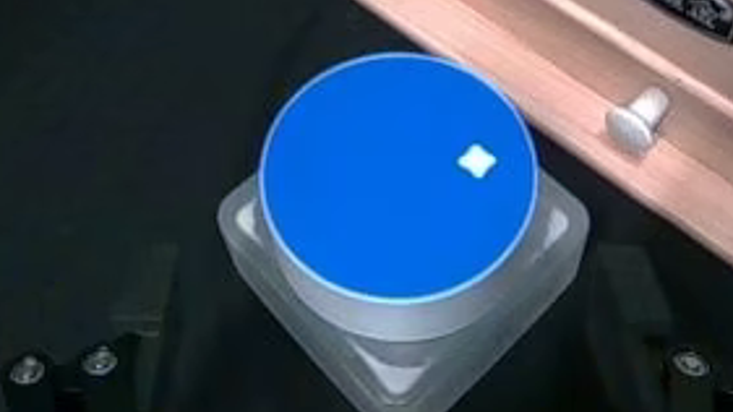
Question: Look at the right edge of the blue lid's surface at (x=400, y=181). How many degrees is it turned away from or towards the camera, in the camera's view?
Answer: 4° towards

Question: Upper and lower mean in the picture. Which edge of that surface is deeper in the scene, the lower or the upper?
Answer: upper

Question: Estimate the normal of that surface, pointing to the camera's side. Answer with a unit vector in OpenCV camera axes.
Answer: (-0.08, -0.46, -0.88)

